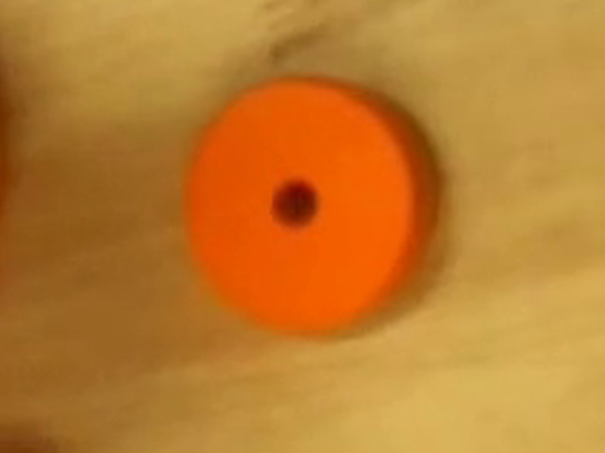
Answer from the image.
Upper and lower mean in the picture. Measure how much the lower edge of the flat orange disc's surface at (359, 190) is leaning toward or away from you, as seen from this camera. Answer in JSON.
{"direction": "away", "degrees": 1}
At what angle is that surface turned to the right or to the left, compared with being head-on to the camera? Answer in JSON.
{"direction": "left", "degrees": 15}
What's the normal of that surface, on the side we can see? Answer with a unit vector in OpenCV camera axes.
(-0.29, 0.04, -0.96)
